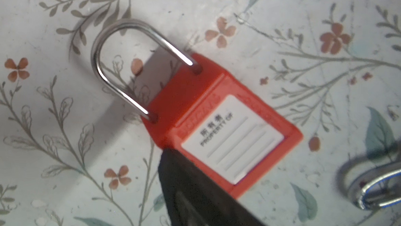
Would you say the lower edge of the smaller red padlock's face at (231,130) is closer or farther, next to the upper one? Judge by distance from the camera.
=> farther
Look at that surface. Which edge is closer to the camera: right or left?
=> left
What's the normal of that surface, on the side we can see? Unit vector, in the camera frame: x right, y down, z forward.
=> (0.46, 0.51, -0.72)
